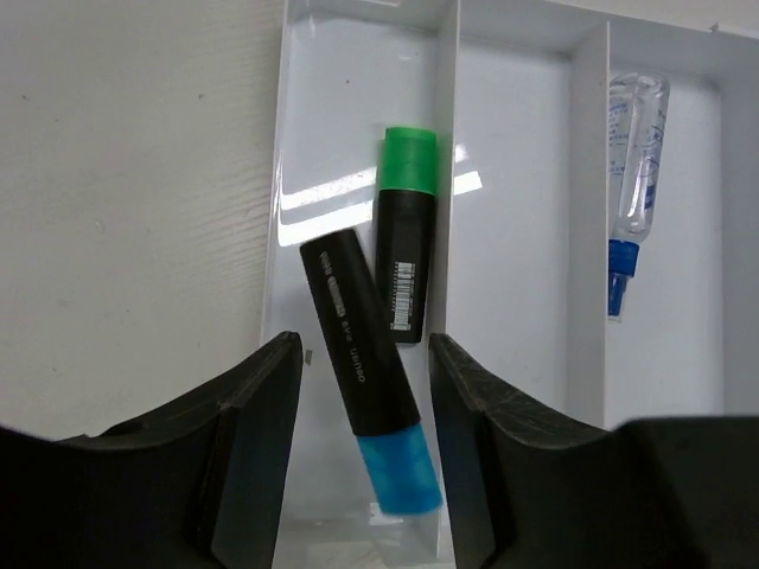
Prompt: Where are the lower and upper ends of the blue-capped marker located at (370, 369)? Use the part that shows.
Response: (415, 517) and (329, 234)

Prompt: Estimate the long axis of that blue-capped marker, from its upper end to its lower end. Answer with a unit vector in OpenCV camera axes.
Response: x=0.28, y=0.96, z=0.04

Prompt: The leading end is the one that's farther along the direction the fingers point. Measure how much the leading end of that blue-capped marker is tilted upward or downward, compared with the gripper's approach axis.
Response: Up by 42°

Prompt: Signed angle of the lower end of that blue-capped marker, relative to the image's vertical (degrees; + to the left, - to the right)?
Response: -17

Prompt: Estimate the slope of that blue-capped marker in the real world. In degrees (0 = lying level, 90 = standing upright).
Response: 4°

